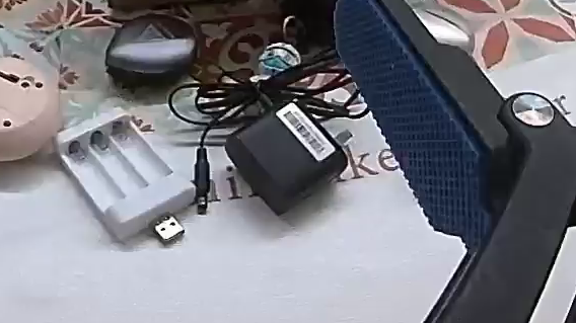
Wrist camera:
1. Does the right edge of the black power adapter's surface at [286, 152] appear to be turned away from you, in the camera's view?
yes
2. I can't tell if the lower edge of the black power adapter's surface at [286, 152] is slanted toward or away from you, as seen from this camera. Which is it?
toward
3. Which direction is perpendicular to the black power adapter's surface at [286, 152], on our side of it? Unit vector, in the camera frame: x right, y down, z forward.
[0.20, -0.37, -0.91]
